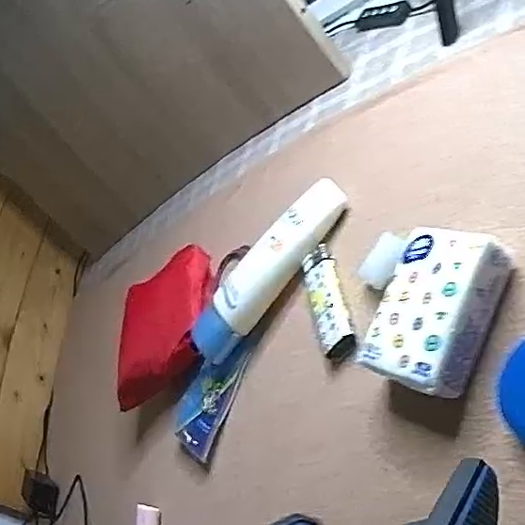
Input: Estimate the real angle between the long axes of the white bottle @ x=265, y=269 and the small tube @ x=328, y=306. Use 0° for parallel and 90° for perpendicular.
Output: 73 degrees
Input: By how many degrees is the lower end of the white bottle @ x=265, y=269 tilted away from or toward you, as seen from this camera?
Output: 9 degrees away
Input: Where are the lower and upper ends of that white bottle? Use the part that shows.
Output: x=198, y=354 and x=338, y=188
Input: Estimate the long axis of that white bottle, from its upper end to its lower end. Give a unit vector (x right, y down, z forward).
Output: x=-0.67, y=0.73, z=0.15
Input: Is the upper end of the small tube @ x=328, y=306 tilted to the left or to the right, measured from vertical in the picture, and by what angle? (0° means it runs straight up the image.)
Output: 16 degrees left
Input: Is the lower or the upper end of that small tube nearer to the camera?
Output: lower
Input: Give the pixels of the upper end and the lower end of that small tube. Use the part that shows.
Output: x=313, y=249 and x=344, y=362
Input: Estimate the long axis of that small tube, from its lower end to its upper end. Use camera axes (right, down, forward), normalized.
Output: x=-0.11, y=-0.65, z=0.75
